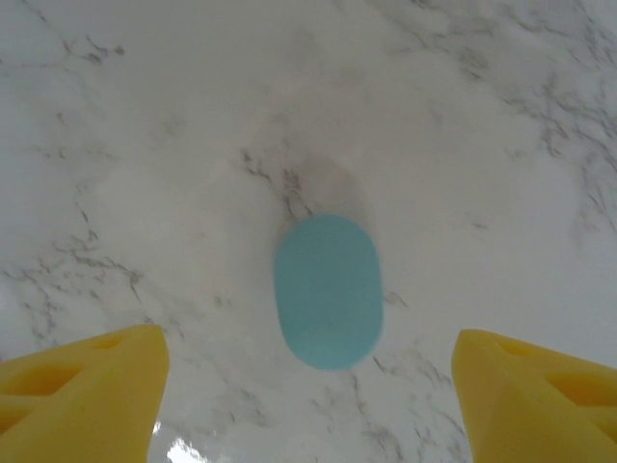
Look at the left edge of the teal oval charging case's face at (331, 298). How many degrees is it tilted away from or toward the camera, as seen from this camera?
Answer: 11° toward
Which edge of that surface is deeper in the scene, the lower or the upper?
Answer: lower
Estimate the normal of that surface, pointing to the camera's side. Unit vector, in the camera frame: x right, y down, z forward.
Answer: x=0.12, y=0.09, z=-0.99
